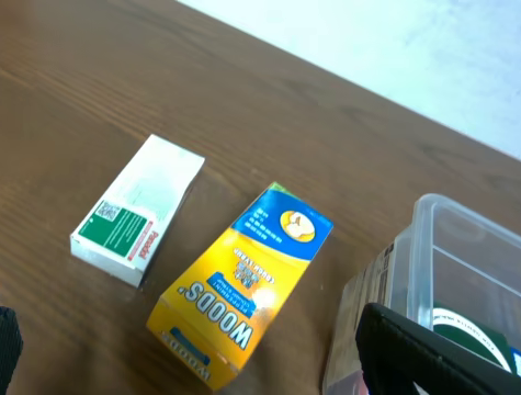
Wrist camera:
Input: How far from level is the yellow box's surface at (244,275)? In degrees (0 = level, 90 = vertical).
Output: 1 deg
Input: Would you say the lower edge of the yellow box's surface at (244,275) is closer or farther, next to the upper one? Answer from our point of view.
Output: Closer
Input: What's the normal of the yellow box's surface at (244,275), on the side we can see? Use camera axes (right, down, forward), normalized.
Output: (0.40, -0.63, -0.67)
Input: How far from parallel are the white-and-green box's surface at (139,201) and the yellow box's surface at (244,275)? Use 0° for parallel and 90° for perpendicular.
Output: 2 deg
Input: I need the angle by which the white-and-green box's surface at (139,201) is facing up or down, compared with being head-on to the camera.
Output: 39 deg up
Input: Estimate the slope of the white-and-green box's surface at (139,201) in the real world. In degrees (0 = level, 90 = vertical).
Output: 2 deg
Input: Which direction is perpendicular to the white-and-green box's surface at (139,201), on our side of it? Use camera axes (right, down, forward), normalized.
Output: (0.37, -0.63, -0.68)
